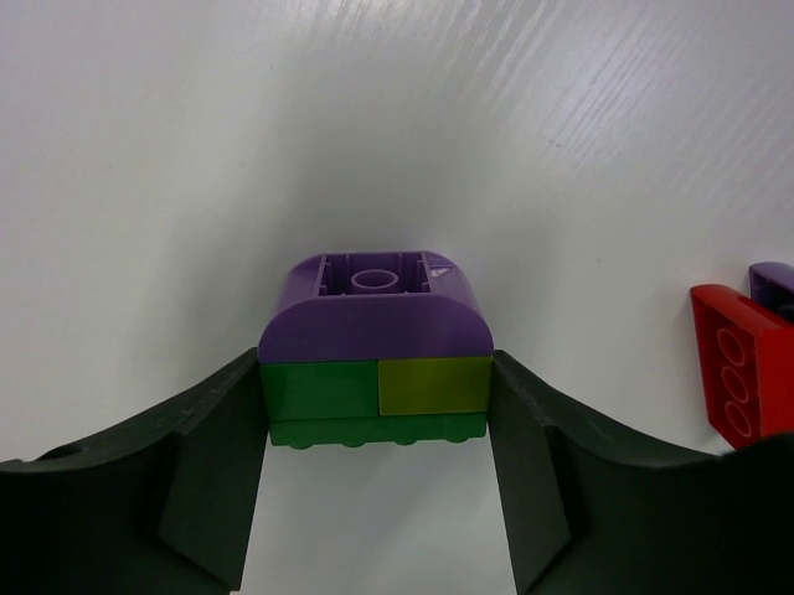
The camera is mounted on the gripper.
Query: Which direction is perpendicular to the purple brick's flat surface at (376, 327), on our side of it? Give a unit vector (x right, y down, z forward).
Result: (0.04, 0.34, -0.94)
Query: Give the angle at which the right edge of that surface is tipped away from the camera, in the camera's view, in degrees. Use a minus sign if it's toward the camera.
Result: 0
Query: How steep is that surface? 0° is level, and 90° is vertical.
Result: 6°
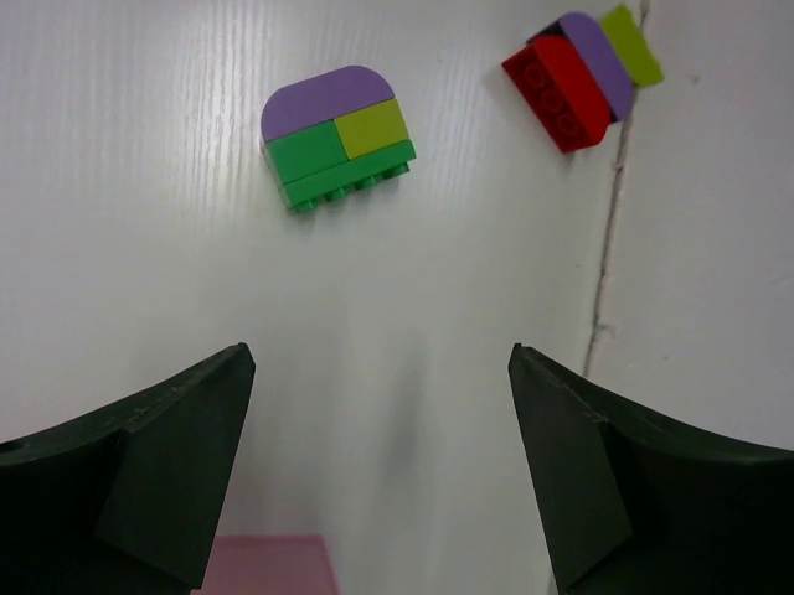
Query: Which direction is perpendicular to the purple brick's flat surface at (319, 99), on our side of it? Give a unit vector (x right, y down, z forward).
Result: (0.26, 0.08, -0.96)
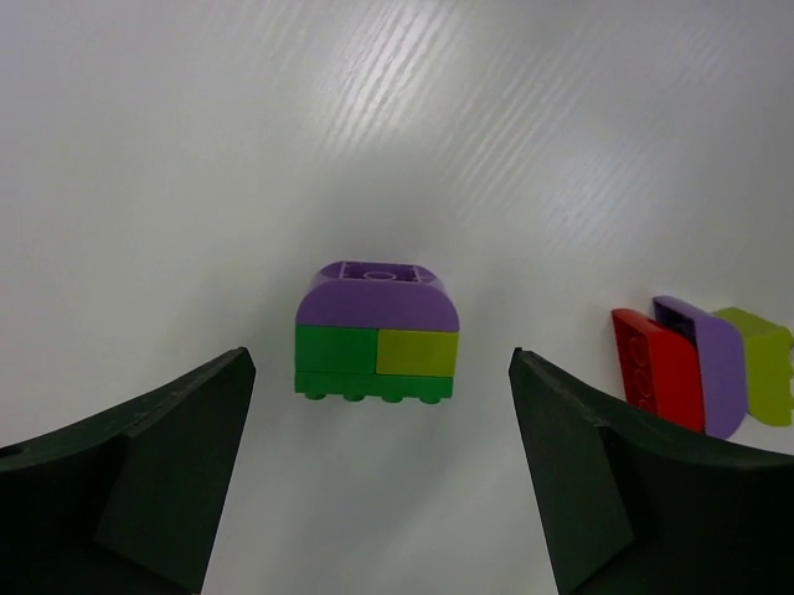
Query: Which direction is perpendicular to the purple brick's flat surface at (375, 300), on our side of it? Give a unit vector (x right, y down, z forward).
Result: (0.05, 0.23, -0.97)
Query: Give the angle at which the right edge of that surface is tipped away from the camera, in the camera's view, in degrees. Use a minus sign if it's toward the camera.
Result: 0
